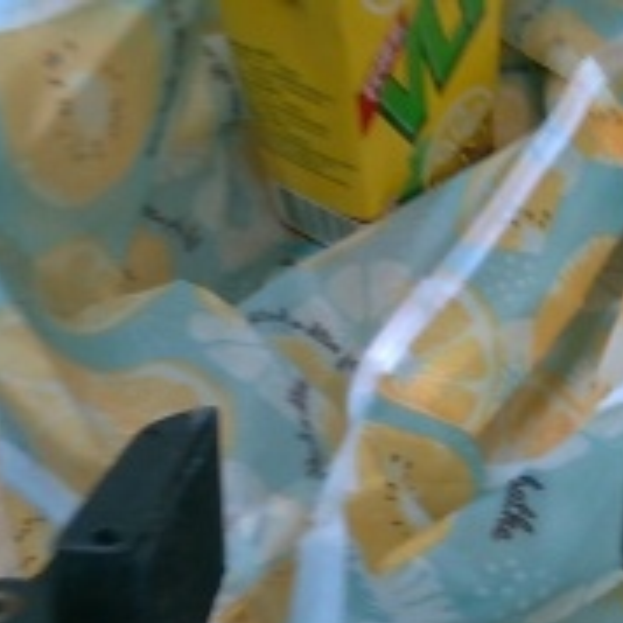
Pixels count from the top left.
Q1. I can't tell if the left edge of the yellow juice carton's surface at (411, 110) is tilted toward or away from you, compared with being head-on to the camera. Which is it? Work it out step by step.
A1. Normal (right, down, forward): [0.73, 0.45, -0.52]
Result: toward me

